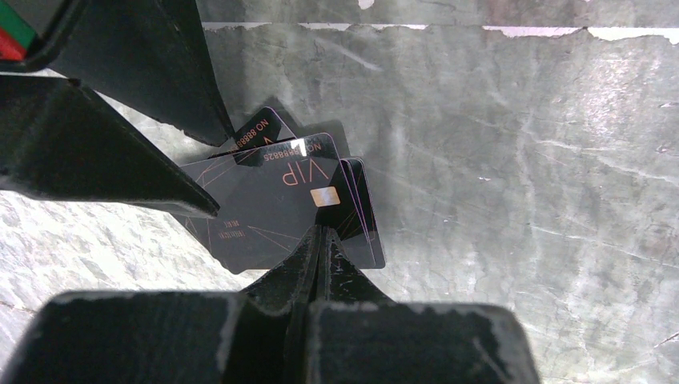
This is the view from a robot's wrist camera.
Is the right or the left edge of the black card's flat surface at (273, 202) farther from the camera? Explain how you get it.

Normal (right, down, forward): (-0.26, 0.49, -0.83)
Result: Left.

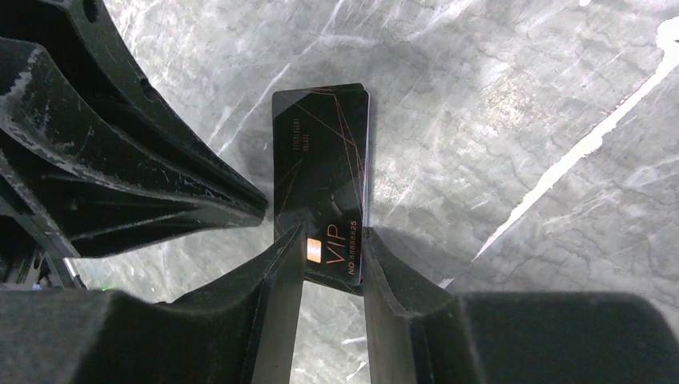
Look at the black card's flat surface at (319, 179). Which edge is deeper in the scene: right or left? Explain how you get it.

Normal (right, down, forward): (-0.57, 0.13, -0.81)
Result: Left.

